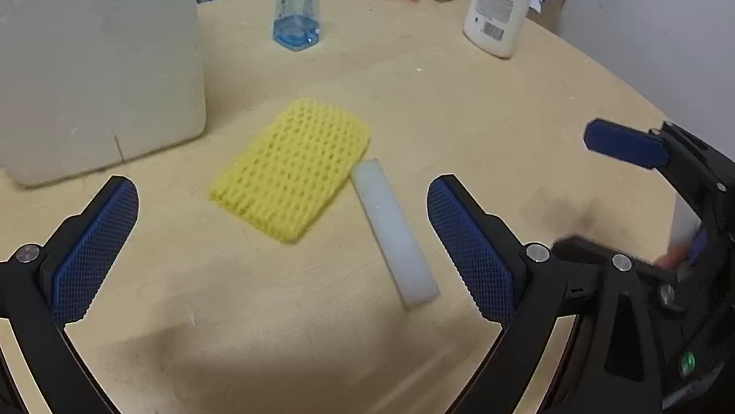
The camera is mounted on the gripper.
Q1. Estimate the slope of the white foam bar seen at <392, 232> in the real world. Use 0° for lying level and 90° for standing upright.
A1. 1°

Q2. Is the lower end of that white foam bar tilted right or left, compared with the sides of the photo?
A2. right

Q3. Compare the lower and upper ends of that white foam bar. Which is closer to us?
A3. the lower end

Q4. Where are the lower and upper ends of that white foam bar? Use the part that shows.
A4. <425, 304> and <358, 159>

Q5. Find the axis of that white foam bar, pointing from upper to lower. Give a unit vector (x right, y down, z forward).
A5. (0.37, 0.82, -0.45)

